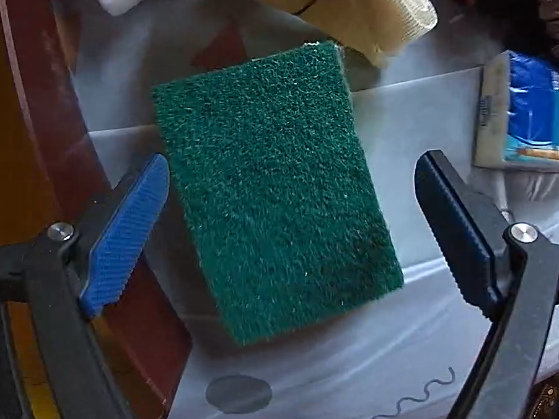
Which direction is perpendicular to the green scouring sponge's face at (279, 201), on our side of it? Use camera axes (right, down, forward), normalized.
[0.11, 0.16, -0.98]
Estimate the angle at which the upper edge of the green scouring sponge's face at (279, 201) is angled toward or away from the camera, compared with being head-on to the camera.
Toward by 8 degrees.
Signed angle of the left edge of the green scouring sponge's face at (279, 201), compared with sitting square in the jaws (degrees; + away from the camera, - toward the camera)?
-7
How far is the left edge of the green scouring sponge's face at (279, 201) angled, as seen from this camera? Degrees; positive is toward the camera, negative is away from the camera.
6
